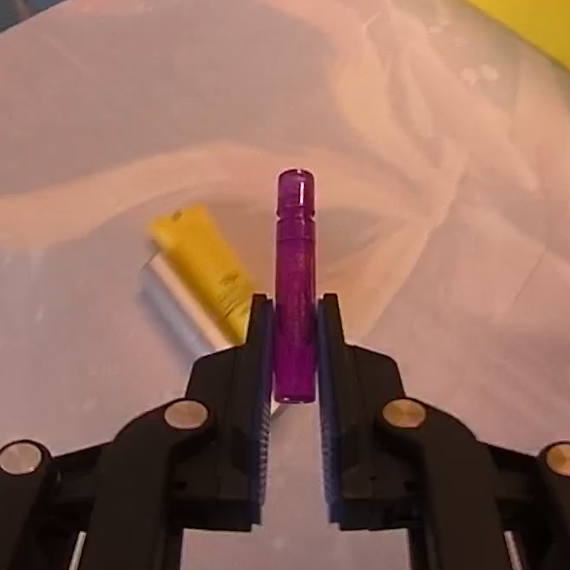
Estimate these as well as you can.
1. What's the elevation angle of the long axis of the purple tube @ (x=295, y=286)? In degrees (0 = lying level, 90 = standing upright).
3°.
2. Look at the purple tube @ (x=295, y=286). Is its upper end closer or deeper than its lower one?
Deeper.
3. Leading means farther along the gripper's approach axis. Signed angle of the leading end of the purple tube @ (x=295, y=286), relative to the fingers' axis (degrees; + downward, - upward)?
-34
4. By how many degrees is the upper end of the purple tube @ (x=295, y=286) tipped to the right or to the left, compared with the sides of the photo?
0°.
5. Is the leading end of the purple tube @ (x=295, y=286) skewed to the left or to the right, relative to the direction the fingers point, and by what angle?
Right by 1°.
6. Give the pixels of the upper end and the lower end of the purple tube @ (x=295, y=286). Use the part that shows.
(x=296, y=169) and (x=294, y=403)
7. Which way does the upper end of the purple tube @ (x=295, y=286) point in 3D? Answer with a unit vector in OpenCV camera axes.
x=0.02, y=-0.87, z=0.50
